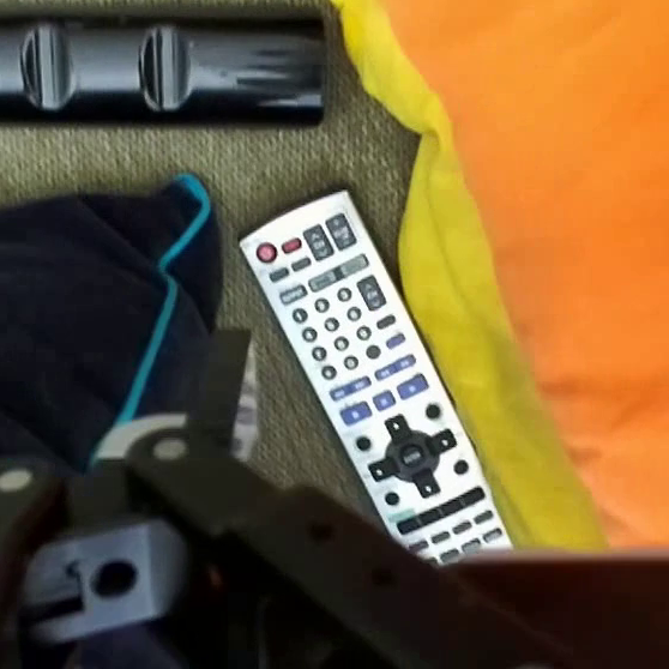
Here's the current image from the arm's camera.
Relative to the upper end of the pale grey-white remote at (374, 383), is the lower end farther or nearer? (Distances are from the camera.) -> farther
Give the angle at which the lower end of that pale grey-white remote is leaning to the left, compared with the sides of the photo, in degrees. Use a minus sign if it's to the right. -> -25
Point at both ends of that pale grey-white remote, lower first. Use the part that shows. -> (462, 569) and (293, 209)
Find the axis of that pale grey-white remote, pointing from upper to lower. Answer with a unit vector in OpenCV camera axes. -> x=0.42, y=0.88, z=0.22
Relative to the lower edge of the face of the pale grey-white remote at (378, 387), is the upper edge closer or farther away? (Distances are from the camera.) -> closer
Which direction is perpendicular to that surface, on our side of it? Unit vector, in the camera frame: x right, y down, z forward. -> x=-0.03, y=0.26, z=-0.96
